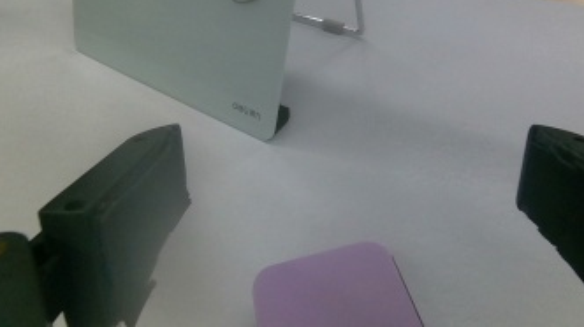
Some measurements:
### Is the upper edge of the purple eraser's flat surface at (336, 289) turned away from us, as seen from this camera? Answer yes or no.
Yes.

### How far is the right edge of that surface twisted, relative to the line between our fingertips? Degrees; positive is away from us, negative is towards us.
-2

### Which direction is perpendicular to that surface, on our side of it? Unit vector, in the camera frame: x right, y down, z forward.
x=-0.06, y=-0.66, z=-0.75

